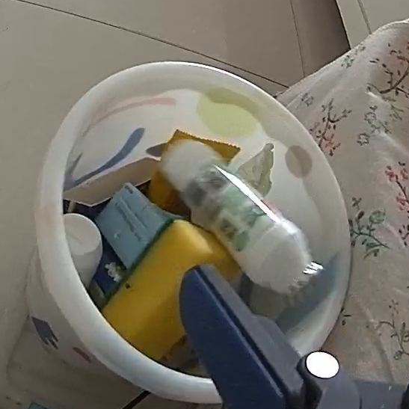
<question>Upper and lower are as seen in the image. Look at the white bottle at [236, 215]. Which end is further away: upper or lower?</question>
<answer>the upper end</answer>
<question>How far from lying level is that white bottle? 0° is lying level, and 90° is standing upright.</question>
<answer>29 degrees</answer>
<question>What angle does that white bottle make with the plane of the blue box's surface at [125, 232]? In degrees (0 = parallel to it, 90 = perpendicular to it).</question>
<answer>3 degrees</answer>
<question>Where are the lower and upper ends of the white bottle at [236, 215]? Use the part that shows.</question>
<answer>[302, 287] and [167, 144]</answer>
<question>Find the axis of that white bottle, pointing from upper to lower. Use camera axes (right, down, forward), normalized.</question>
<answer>(0.56, 0.58, -0.59)</answer>
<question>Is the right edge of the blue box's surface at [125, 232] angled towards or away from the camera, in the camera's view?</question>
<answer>towards the camera</answer>
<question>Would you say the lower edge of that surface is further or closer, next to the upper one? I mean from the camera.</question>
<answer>closer</answer>
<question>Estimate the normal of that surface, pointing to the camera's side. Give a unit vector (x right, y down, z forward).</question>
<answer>(-0.55, -0.34, -0.76)</answer>
